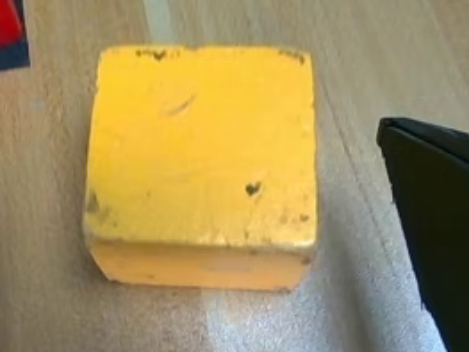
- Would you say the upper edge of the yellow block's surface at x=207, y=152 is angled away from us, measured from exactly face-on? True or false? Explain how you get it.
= Normal (right, down, forward): x=0.06, y=-0.33, z=-0.94
Result: True.
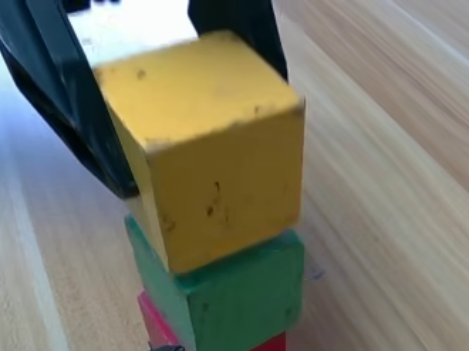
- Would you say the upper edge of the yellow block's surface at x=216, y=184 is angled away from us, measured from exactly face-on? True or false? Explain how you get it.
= Normal (right, down, forward): x=0.45, y=0.46, z=-0.77
Result: False.
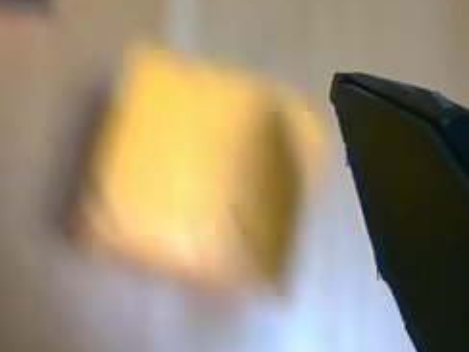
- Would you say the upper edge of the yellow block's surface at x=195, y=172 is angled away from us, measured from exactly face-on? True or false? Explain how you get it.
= Normal (right, down, forward): x=0.23, y=-0.16, z=-0.96
Result: True.
